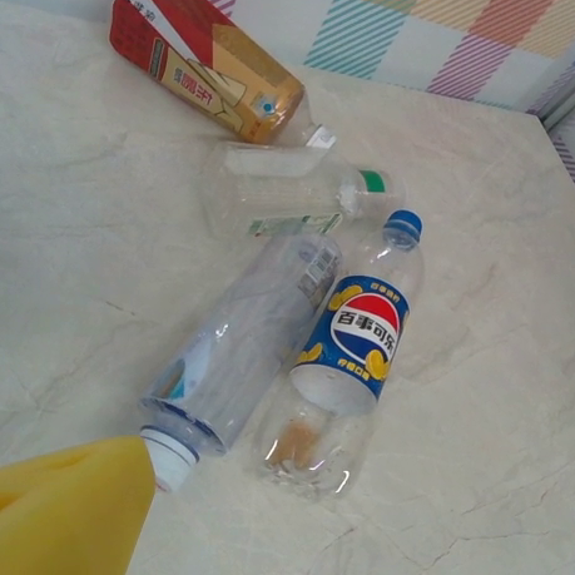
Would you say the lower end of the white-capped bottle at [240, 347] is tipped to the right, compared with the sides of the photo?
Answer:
no
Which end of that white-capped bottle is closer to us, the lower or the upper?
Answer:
lower
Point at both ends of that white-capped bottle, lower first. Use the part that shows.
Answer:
[149, 481] and [320, 232]
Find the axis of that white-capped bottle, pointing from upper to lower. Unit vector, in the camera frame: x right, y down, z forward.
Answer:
(-0.47, 0.71, -0.52)
